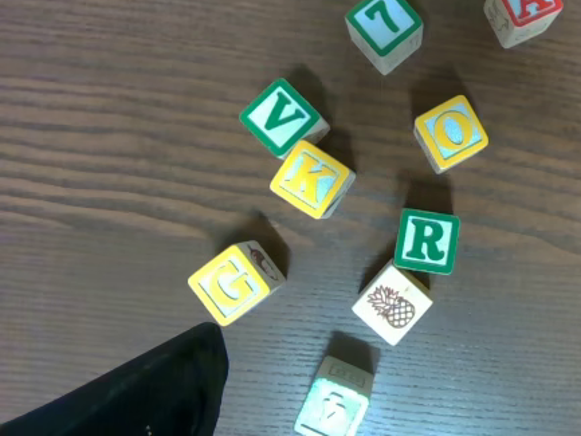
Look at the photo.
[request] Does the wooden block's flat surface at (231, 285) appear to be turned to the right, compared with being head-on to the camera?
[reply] no
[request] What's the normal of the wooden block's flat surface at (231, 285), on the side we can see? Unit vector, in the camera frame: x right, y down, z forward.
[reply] [-0.25, 0.02, -0.97]
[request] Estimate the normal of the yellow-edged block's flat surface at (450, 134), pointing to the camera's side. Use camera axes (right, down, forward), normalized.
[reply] [-0.25, 0.01, -0.97]
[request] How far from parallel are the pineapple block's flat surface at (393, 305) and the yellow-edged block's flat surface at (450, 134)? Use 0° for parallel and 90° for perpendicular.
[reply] 1°
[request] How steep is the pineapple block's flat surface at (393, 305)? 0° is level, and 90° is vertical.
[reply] 1°
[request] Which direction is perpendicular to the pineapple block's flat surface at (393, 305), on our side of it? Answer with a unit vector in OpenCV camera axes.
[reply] [-0.26, 0.02, -0.97]
